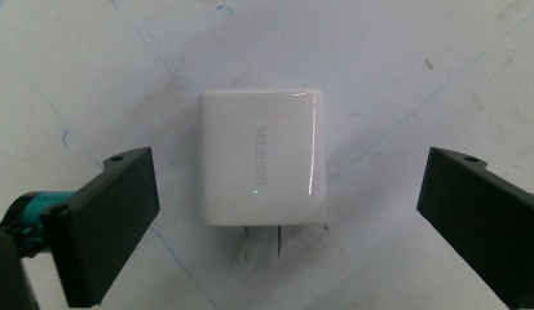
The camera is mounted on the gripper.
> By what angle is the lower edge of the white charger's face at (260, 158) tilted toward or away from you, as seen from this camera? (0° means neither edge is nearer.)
Toward by 1 degree
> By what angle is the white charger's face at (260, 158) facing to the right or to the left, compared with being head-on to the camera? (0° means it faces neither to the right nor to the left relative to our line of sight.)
Left by 1 degree
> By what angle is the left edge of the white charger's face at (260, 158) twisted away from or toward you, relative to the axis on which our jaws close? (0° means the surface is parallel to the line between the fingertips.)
Away by 1 degree
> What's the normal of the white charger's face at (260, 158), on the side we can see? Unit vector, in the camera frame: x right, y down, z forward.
x=0.00, y=-0.04, z=-1.00
